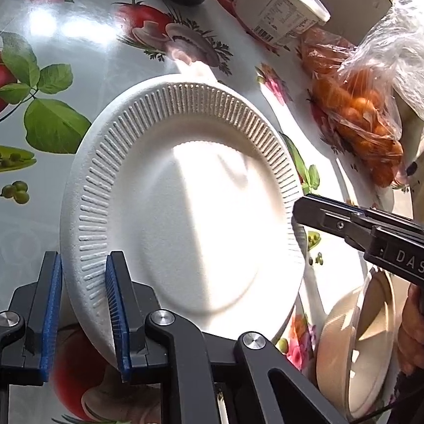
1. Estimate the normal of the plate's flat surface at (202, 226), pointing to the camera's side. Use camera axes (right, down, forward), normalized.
x=0.65, y=-0.15, z=-0.74
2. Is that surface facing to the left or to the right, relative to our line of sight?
to the right
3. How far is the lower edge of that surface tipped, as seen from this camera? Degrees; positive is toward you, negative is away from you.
8
